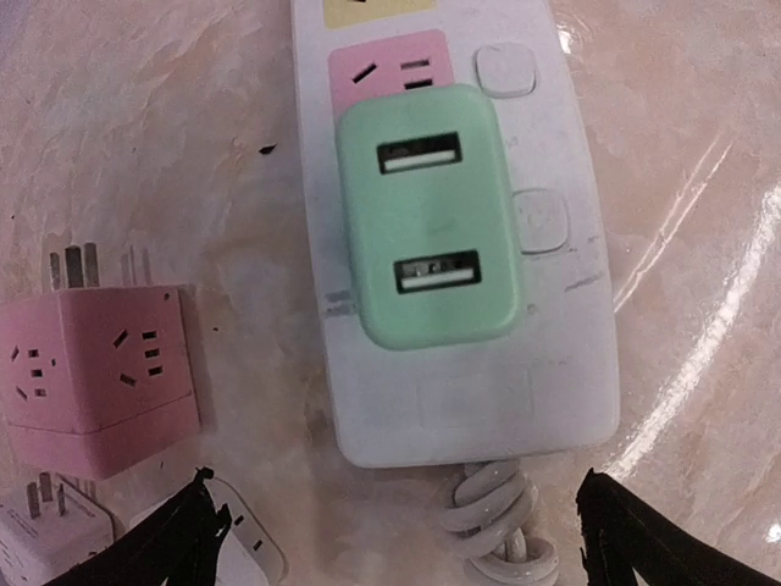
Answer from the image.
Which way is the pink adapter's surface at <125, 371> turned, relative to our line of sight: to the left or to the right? Right.
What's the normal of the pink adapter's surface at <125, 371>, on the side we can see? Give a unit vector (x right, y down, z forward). [0.97, -0.12, -0.20]
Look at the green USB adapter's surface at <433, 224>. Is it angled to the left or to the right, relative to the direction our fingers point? Left.
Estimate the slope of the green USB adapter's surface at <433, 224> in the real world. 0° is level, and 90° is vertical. 4°.
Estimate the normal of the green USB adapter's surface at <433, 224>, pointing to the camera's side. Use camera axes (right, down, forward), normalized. [-0.14, 0.07, -0.99]
